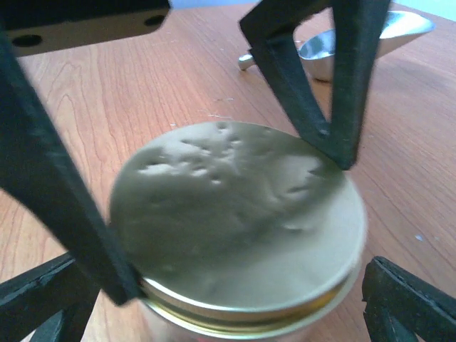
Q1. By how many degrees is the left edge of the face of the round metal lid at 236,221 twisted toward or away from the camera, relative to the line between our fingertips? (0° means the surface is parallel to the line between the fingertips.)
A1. 1° toward the camera.

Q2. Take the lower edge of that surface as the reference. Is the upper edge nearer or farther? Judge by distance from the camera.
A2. Farther.

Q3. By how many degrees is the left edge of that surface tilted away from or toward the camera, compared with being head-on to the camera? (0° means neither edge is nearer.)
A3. 2° toward the camera.

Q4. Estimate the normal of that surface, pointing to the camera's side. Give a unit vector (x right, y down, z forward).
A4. x=0.01, y=-0.77, z=-0.63

